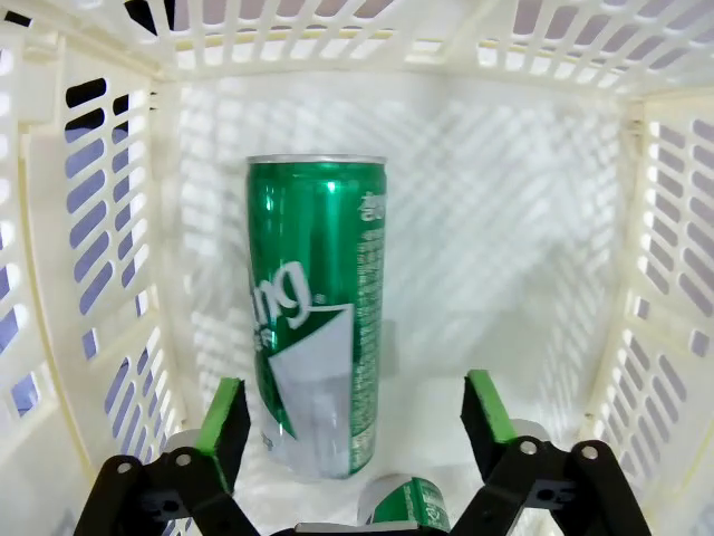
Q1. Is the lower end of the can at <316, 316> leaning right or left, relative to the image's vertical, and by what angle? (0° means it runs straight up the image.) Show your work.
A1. Ends: lower <313, 478>; upper <322, 155>
Result: Left by 2 degrees

